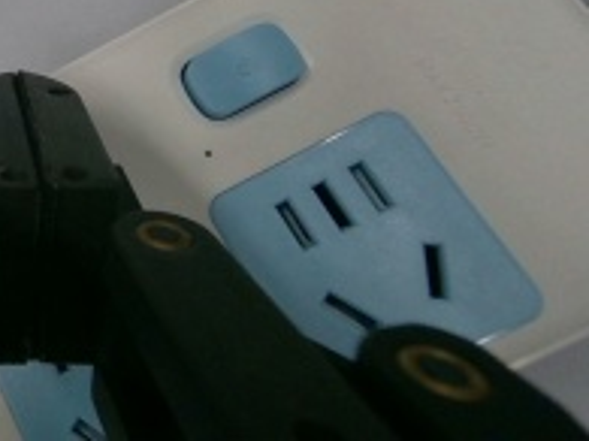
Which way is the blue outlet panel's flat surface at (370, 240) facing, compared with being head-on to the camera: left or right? right
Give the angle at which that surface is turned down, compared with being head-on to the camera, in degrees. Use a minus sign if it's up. -3
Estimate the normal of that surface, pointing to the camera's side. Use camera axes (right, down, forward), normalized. x=0.27, y=-0.07, z=-0.96
